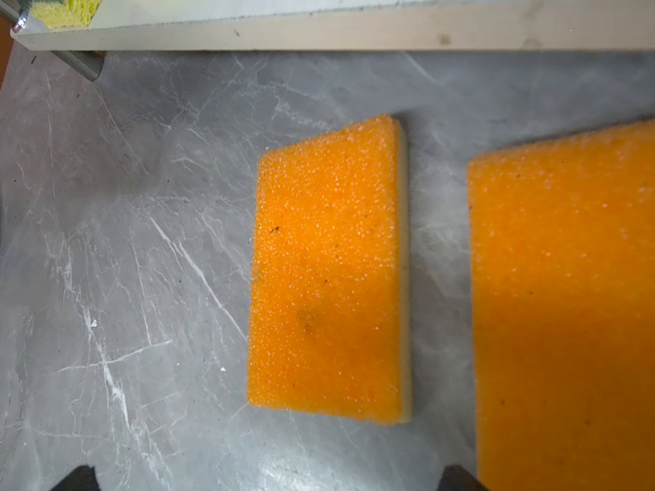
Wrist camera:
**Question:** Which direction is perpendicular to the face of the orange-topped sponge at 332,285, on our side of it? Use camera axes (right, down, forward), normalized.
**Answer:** [-0.41, -0.28, -0.87]

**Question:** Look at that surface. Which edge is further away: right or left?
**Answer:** Left

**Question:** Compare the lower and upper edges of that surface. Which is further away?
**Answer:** Upper

